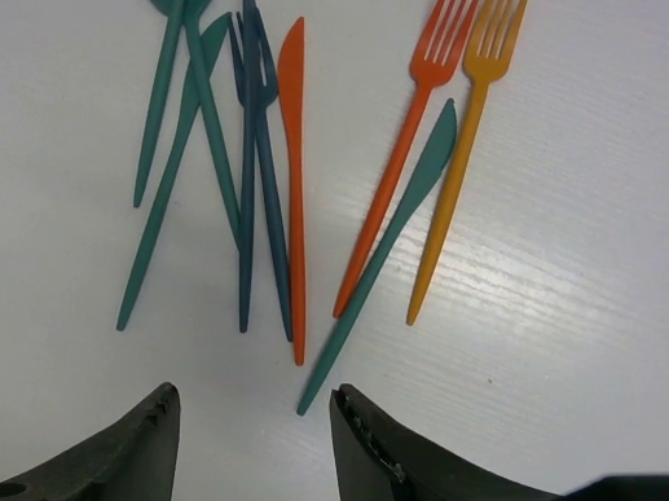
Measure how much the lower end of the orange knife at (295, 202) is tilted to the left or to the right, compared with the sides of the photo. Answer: 2° right
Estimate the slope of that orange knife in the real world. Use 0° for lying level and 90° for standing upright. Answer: 1°
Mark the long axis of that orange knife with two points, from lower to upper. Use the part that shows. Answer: (301, 365) and (289, 18)
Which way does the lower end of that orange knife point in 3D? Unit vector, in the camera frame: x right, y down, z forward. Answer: x=0.03, y=1.00, z=-0.01
